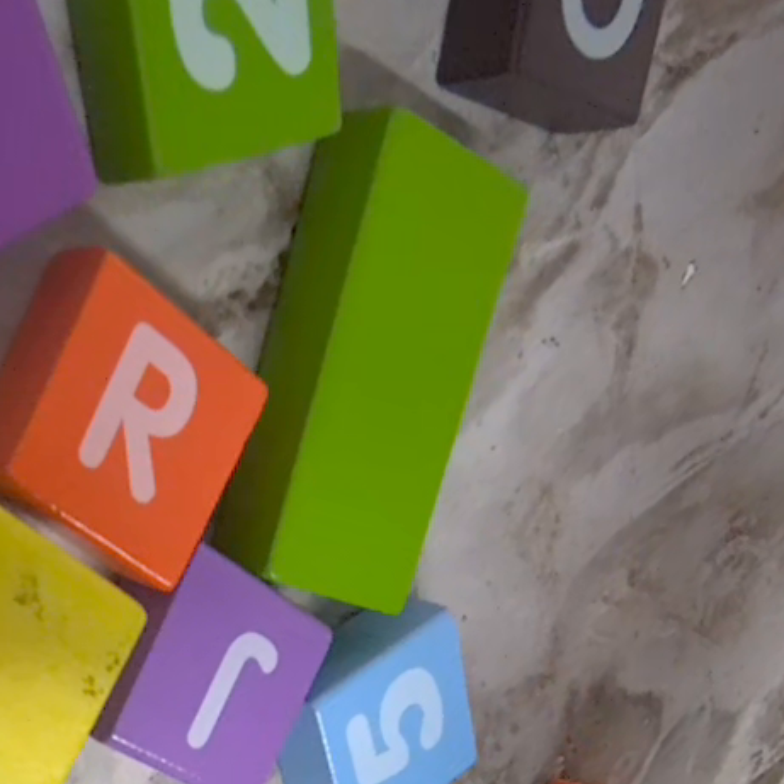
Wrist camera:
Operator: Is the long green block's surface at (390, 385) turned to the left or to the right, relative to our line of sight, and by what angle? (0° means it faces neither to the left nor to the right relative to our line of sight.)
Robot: To the right by 42 degrees.
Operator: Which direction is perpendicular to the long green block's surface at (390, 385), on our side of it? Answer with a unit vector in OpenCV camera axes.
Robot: [0.67, 0.09, -0.74]
